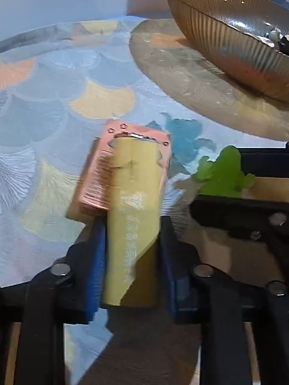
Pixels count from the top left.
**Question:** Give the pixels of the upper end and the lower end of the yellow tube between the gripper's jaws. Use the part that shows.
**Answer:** 135,137 and 131,306

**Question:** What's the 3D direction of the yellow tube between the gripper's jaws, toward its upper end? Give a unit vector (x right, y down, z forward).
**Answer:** [0.01, -0.98, 0.20]

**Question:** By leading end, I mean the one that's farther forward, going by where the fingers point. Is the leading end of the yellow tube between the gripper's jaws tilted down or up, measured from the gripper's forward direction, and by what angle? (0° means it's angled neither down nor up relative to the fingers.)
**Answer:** Up by 56°.

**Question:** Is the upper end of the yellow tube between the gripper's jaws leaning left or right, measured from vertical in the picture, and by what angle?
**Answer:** Right by 2°.

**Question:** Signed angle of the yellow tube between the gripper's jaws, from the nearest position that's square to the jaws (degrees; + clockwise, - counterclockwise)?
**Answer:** 2

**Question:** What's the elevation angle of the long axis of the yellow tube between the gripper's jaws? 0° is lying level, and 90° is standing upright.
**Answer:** 19°.

